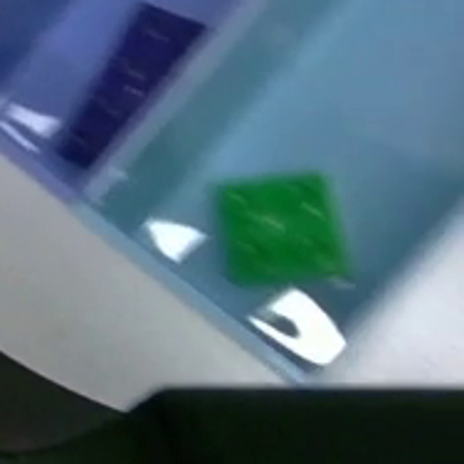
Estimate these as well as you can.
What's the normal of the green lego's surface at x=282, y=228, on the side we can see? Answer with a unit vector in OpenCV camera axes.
[-0.25, -0.12, -0.96]
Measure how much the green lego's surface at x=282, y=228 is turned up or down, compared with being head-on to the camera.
7° up
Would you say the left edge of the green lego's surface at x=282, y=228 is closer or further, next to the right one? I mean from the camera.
further
